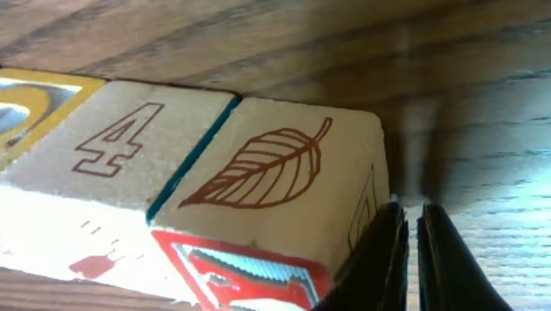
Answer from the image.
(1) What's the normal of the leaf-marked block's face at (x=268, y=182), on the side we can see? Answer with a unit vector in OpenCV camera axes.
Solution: (-0.24, -0.62, -0.75)
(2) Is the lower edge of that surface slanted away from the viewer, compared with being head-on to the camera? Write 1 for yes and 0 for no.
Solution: 0
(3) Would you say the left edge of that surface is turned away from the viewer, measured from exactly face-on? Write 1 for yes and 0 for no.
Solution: 1
